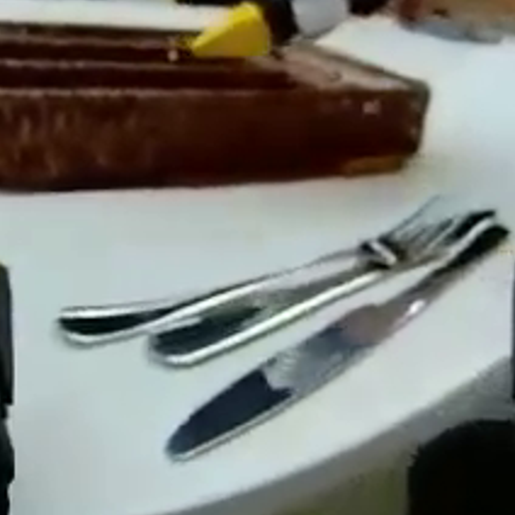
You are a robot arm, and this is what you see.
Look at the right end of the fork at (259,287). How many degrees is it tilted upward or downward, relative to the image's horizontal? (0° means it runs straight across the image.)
Upward by 15 degrees.
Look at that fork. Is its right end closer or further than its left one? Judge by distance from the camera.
Further.
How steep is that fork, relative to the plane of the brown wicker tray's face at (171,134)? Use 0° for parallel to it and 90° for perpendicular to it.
4 degrees.
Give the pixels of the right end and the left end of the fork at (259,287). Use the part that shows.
(453,221) and (59,330)
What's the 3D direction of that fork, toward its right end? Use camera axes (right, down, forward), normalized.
[0.83, -0.21, 0.52]
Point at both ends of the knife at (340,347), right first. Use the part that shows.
(504,227) and (160,441)
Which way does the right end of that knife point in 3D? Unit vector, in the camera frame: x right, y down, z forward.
[0.74, -0.28, 0.61]
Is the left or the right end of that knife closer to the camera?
The left end.
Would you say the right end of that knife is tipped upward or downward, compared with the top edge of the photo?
Upward.
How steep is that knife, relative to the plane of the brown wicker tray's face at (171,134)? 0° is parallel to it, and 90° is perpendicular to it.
13 degrees.
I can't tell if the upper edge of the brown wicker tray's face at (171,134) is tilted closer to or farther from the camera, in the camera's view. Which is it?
Closer to the camera.
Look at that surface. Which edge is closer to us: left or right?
The left edge.
